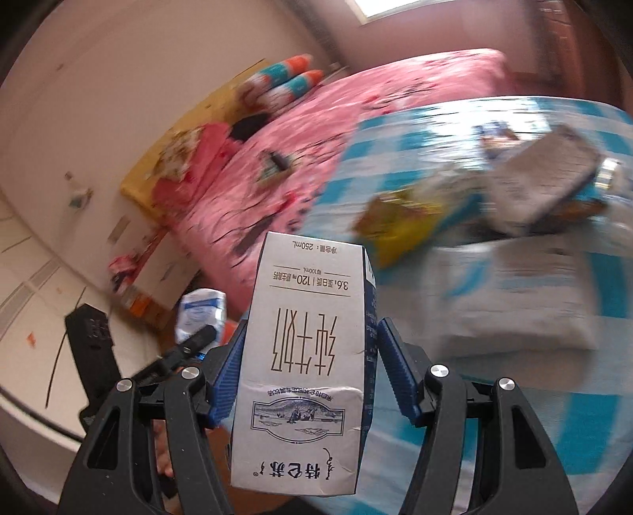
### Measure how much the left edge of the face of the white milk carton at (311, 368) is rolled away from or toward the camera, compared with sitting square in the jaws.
toward by 6 degrees

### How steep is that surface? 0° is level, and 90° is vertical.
40 degrees

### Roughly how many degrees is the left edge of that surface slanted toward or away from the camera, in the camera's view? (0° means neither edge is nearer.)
toward by 4 degrees

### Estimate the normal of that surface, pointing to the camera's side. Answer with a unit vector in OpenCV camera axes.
[0.10, -0.52, -0.85]

